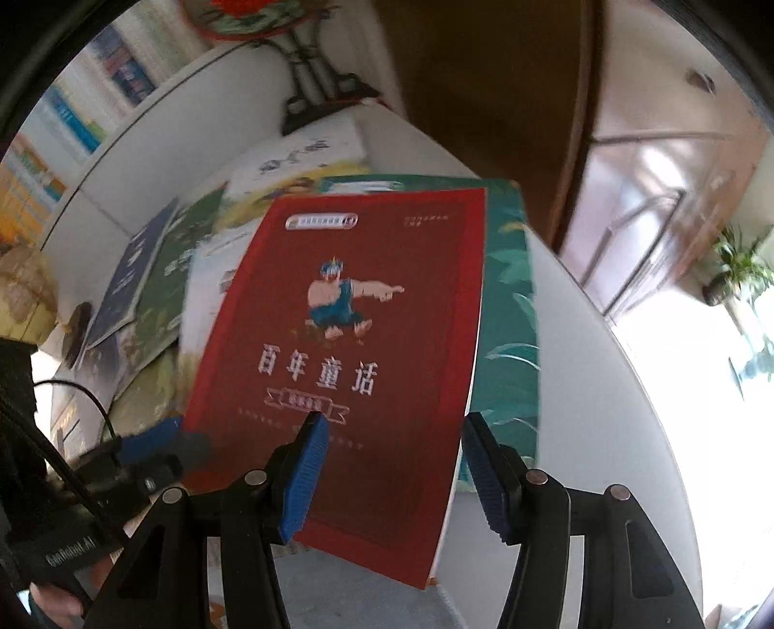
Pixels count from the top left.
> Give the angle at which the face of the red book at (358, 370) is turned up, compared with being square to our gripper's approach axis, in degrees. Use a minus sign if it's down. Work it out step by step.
Normal (right, down, forward): (-0.19, -0.45, -0.87)
Fingers: (0.01, -0.17, 0.99)
Result: 37
